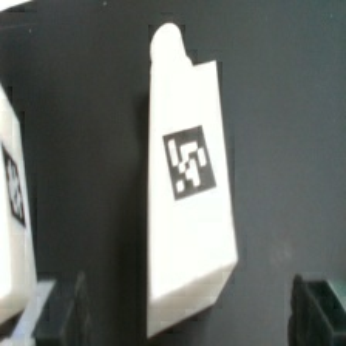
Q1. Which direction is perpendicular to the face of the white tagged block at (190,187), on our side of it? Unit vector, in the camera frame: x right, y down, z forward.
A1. x=0.07, y=-0.53, z=-0.85

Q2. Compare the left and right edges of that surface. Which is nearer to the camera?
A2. the left edge

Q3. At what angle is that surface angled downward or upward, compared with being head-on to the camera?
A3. upward by 30 degrees

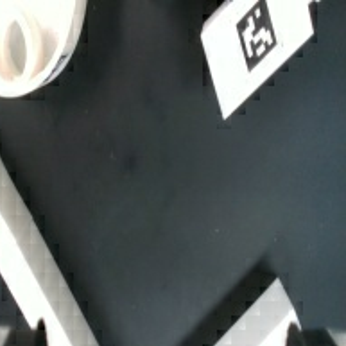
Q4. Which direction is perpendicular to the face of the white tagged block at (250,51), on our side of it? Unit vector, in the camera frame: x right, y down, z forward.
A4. x=0.08, y=0.25, z=-0.97

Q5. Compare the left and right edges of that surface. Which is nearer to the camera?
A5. the left edge

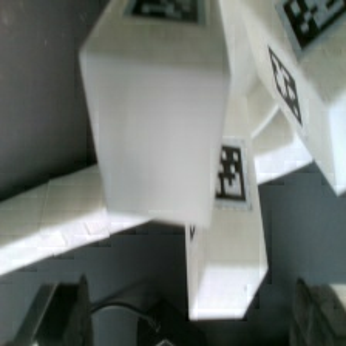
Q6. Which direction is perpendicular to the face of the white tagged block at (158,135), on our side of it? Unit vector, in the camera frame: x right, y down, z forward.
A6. x=-0.01, y=0.74, z=-0.68

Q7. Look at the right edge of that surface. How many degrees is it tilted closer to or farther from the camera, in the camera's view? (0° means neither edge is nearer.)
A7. closer to the camera by 4 degrees

